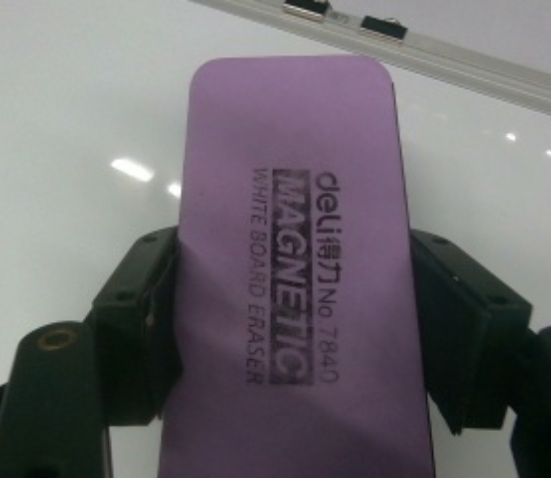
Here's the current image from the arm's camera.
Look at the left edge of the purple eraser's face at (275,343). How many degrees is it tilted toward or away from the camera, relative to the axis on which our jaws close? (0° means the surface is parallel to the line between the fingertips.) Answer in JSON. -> {"direction": "away", "degrees": 6}
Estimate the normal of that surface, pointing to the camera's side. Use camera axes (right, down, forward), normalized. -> (-0.02, -0.27, -0.96)
